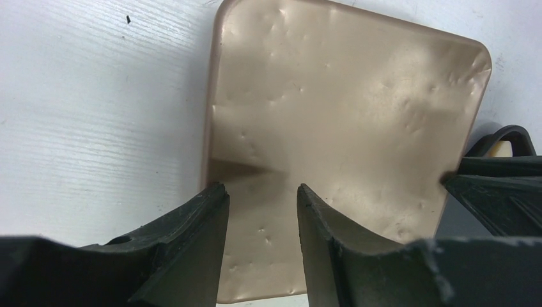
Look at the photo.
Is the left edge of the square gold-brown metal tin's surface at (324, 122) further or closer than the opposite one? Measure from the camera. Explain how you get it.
Normal (right, down, forward): [0.31, 0.26, -0.91]
Result: closer
